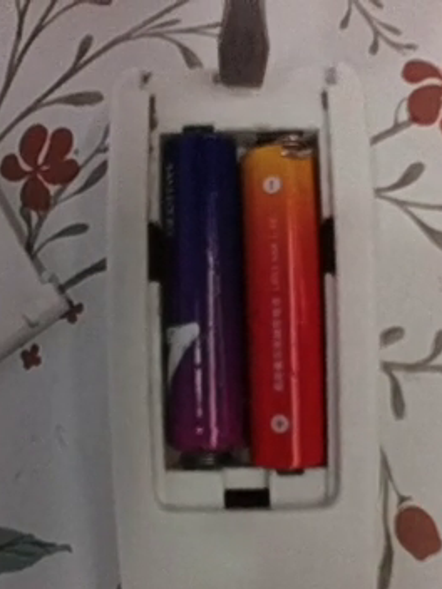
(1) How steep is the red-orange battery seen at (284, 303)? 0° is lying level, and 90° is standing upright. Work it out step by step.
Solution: Ends: upper (277, 136); lower (290, 471)
Axis, lower to upper (right, down, forward): x=-0.03, y=-0.99, z=0.14
Up: x=-0.07, y=-0.12, z=-0.99
Result: 1°
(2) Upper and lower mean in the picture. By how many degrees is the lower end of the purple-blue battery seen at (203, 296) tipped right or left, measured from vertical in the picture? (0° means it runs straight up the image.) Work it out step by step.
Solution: Ends: lower (209, 462); upper (200, 131)
Result: 1° right
